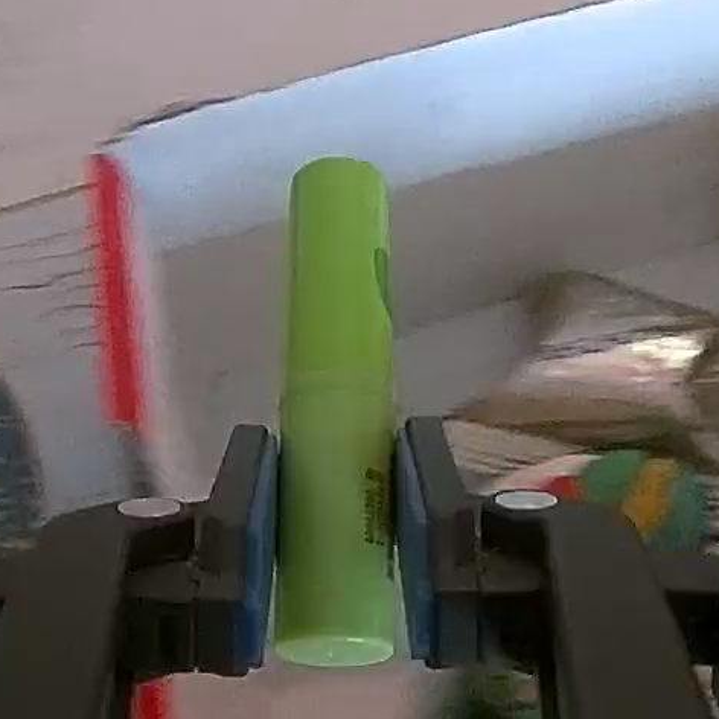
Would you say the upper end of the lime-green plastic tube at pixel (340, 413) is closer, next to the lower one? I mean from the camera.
no
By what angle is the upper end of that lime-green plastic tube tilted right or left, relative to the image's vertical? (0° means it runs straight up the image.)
1 degree left
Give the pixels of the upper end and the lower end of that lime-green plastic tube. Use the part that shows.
(337, 157) and (342, 668)
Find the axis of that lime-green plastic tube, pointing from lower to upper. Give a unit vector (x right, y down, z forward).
(-0.02, -0.81, 0.58)
